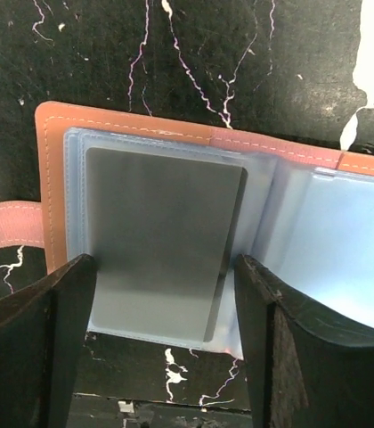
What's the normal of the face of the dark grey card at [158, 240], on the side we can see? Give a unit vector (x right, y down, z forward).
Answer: [-0.10, 0.48, -0.87]
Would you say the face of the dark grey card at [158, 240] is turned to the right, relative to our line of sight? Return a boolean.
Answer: False
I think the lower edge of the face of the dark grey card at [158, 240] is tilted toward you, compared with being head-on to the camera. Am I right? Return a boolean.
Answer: False
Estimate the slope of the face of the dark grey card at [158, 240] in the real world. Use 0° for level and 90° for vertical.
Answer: 2°.
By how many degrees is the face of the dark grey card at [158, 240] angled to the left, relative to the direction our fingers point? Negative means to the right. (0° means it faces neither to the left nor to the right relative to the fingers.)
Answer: 8
